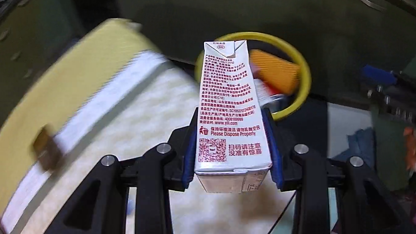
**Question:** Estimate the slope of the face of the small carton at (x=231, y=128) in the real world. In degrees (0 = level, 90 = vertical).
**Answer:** 13 degrees.

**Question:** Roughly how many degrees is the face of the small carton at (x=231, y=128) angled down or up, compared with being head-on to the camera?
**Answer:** 35 degrees up.

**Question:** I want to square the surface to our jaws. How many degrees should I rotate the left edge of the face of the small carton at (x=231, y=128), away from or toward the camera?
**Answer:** Turn it 2 degrees away from the camera.

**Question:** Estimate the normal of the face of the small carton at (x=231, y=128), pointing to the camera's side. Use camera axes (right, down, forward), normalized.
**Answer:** [-0.04, -0.62, -0.78]

